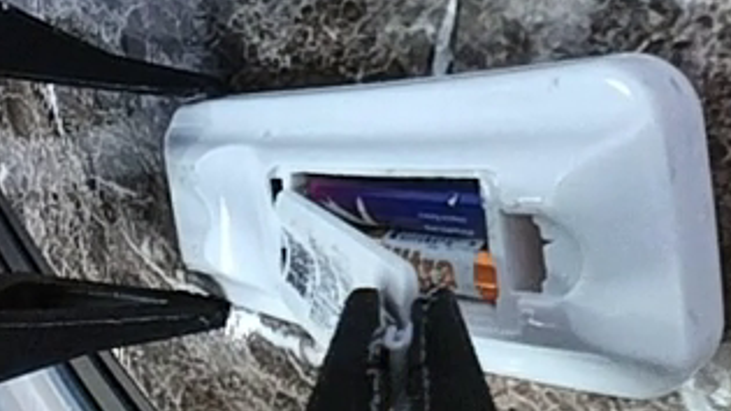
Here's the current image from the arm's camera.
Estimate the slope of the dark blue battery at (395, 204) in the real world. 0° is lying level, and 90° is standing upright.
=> 1°
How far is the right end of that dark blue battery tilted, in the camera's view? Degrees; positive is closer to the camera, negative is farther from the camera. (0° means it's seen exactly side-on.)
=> 45
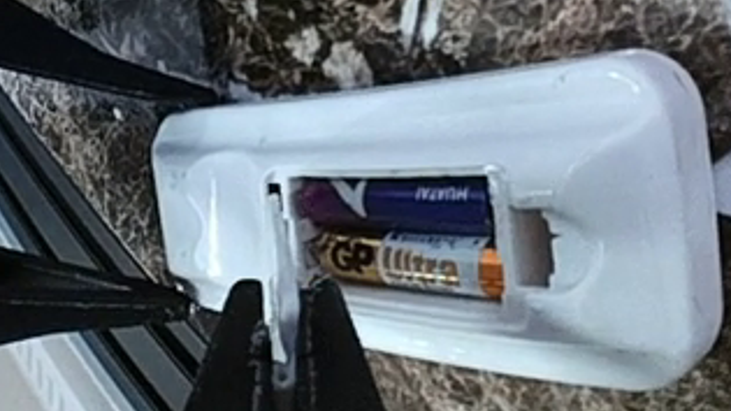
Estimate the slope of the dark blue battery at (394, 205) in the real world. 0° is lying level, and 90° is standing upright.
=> 2°
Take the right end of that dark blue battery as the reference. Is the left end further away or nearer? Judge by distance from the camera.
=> further away
